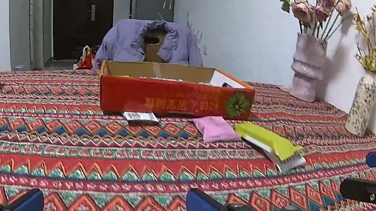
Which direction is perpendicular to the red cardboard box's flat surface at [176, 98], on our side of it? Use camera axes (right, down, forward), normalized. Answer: (0.27, 0.37, -0.89)
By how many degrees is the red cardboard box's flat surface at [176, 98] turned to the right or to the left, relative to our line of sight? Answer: Right by 14°
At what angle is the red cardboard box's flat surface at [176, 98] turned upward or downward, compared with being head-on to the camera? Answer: Down by 20°
